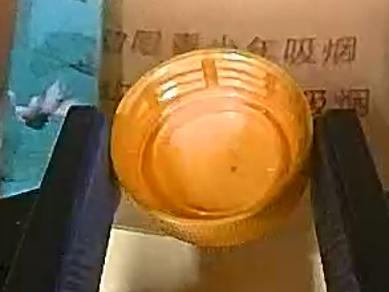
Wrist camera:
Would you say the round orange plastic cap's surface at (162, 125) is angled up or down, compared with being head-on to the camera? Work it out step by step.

Normal (right, down, forward): x=-0.12, y=-0.28, z=-0.95
Result: up

